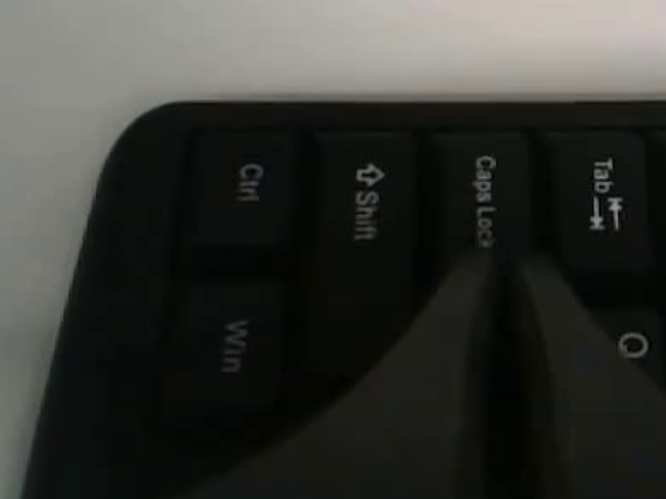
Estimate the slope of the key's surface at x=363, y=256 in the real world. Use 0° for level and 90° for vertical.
1°.
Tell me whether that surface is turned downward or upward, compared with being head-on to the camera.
Upward.
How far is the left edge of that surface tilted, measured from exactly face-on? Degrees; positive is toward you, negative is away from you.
-5
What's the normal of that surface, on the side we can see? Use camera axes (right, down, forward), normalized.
x=-0.12, y=-0.25, z=-0.96
